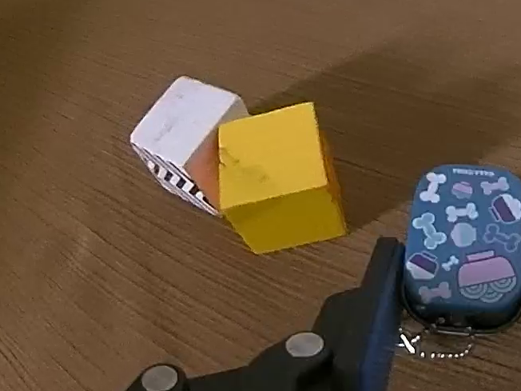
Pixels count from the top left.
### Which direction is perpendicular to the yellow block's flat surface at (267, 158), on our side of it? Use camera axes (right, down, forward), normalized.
x=-0.31, y=-0.40, z=-0.86

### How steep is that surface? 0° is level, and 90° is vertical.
6°

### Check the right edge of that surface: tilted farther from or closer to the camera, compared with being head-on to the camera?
closer to the camera

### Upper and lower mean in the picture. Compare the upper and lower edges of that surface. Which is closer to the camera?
the lower edge

